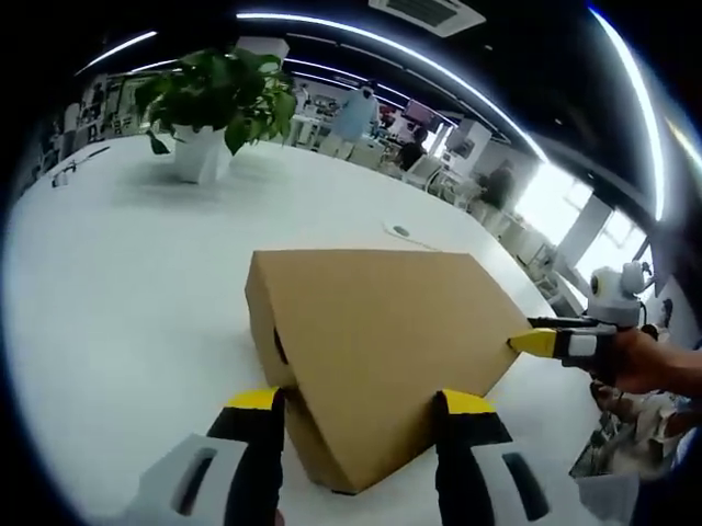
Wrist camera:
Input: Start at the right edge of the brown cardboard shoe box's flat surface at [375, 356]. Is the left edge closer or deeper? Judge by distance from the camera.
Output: Closer
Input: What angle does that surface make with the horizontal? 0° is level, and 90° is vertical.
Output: 3°
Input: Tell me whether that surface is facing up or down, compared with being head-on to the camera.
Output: Up
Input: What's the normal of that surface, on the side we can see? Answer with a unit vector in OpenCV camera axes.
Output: [0.35, -0.73, -0.59]
